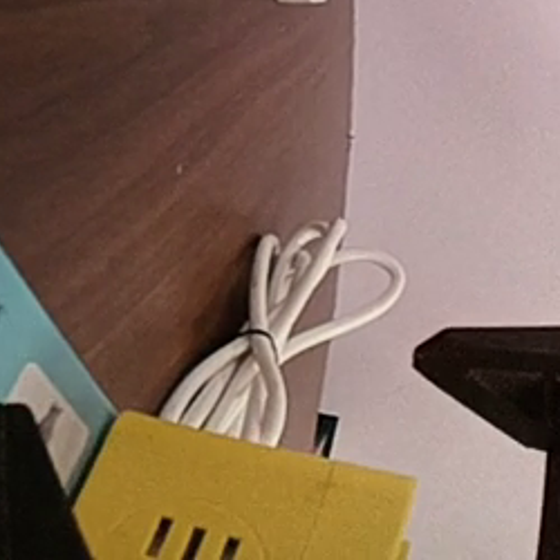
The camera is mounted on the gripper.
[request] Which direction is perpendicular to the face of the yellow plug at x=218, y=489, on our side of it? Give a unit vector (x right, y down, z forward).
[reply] (-0.10, -0.55, -0.83)
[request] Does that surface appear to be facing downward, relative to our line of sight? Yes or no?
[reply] no
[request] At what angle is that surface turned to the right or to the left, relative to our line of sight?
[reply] left by 8 degrees
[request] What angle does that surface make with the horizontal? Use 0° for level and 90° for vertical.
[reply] 89 degrees
